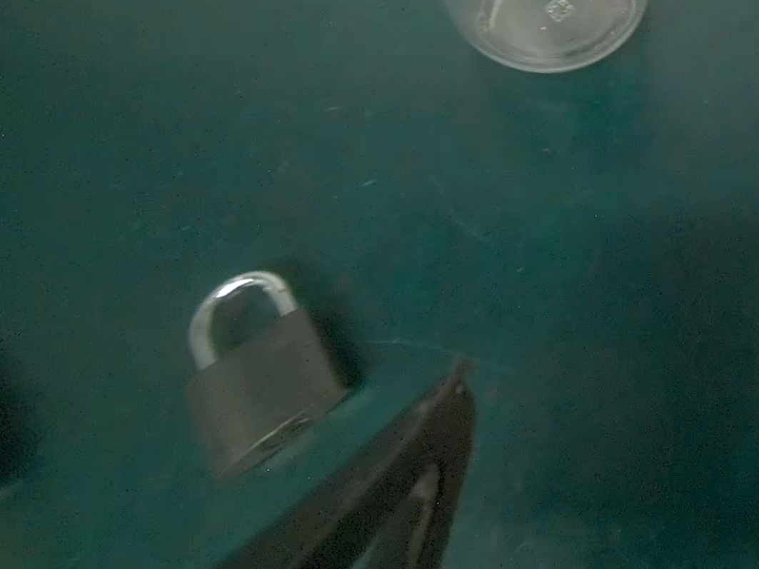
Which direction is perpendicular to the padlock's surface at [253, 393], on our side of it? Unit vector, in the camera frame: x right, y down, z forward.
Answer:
x=-0.46, y=-0.23, z=-0.86
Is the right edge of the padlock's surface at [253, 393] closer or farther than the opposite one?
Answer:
closer
